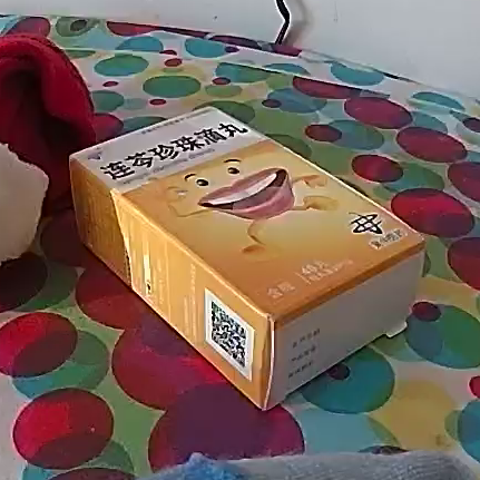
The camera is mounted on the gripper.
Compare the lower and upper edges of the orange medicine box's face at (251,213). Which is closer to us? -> Lower
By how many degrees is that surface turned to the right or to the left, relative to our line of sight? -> Right by 6 degrees
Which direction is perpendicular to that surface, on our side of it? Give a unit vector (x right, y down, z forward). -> (0.05, -0.79, -0.61)
